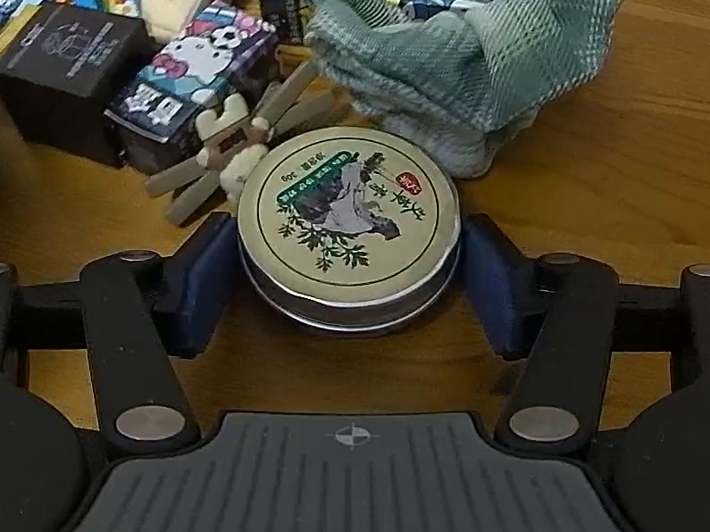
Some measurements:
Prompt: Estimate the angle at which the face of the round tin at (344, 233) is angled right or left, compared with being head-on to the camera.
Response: 0 deg

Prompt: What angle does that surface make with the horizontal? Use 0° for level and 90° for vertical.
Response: 0 deg

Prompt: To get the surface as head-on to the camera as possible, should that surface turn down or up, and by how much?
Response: turn it down by 30 deg

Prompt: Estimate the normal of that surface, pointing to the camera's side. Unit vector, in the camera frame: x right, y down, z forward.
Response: [0.01, -0.45, -0.89]

